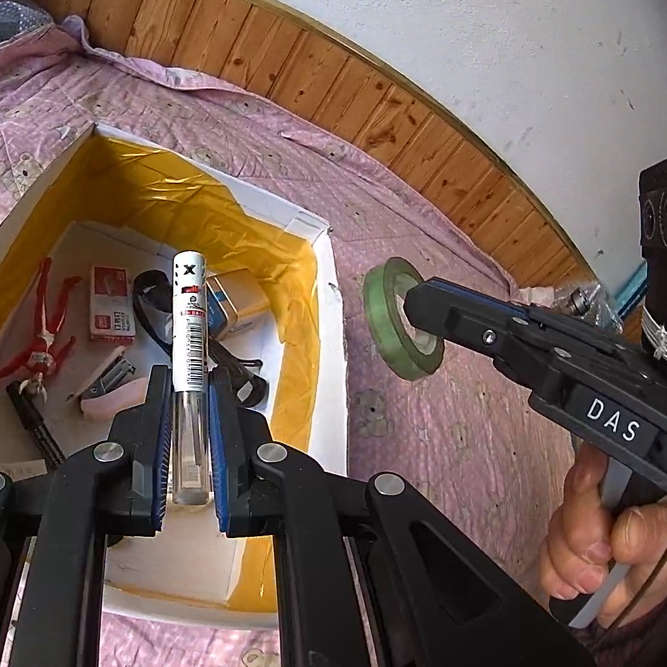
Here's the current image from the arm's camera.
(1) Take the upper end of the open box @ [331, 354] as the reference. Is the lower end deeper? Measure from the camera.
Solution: no
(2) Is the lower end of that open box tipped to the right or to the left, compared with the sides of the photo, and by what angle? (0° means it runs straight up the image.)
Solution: 1 deg to the right
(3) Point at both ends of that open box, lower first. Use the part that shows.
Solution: [328, 475] and [323, 232]
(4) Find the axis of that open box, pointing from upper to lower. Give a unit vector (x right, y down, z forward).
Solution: [0.04, 0.82, -0.58]
